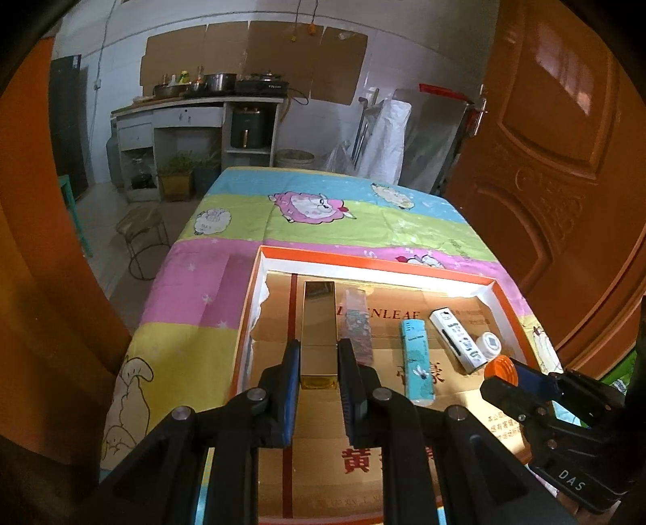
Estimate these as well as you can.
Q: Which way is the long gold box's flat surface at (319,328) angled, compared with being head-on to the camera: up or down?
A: up
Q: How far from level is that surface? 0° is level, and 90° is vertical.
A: 10 degrees
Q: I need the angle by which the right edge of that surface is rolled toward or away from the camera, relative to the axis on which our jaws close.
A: toward by 2 degrees
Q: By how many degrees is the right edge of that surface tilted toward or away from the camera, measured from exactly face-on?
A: toward by 1 degree
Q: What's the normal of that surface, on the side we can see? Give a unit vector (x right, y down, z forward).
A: (-0.01, -0.75, -0.66)
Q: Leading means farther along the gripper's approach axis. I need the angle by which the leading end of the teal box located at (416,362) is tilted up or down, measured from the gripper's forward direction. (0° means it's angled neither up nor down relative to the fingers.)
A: up by 29 degrees
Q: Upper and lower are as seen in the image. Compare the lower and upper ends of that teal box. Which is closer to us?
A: lower
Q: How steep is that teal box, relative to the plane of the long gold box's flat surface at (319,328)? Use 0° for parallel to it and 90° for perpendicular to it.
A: 2 degrees
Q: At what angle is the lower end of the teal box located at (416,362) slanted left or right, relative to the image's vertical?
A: right by 5 degrees
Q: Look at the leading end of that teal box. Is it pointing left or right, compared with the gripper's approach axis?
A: right
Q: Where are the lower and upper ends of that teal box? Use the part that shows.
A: (420,406) and (411,318)
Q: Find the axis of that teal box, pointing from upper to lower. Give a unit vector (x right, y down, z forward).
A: (-0.12, 0.63, -0.76)
